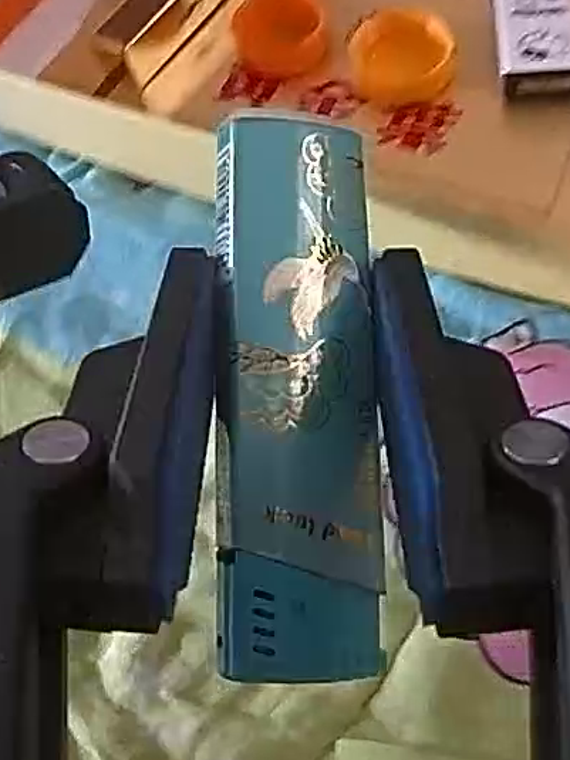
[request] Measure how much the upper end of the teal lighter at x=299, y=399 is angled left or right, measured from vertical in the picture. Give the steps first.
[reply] Ends: upper x=293, y=109; lower x=306, y=684
Result: Left by 1 degree
